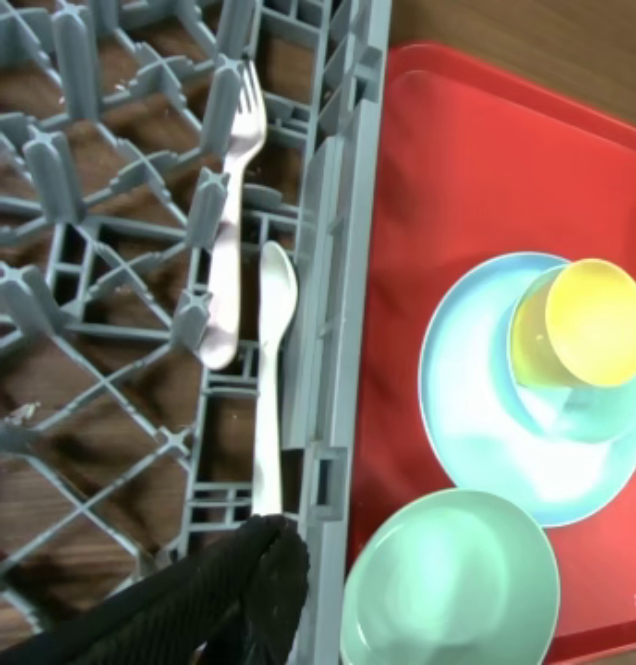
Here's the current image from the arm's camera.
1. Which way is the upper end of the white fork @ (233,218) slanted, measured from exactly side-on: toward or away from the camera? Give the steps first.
Ends: upper (254,62); lower (214,368)
Axis, lower to upper (right, down, forward): (0.09, -0.99, 0.13)
Result: away
